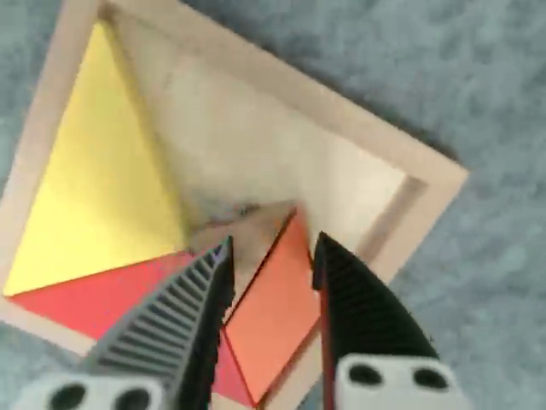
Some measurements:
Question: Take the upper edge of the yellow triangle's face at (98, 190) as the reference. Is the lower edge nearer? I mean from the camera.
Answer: no

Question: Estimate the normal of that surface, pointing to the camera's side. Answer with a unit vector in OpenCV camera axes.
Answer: (-0.05, 0.33, -0.94)

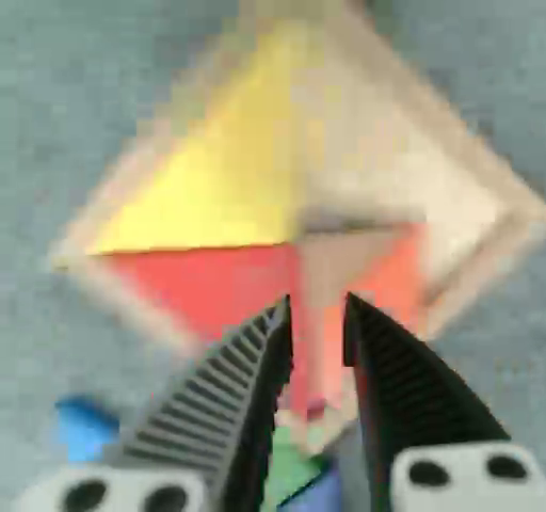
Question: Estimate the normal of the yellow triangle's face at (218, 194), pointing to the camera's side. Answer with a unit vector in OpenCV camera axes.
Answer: (-0.16, 0.21, -0.97)

